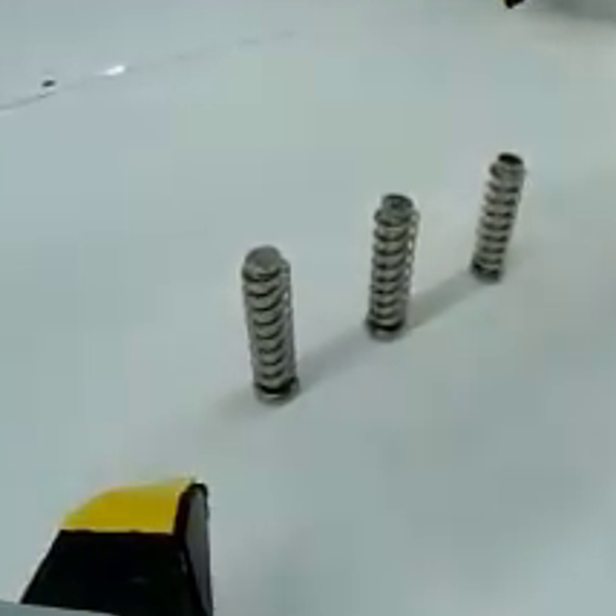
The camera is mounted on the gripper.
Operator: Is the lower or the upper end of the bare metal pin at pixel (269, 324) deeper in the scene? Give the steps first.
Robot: Ends: upper (264, 245); lower (278, 401)
Axis, lower to upper (right, down, forward): (-0.01, -0.74, -0.67)
Result: the lower end
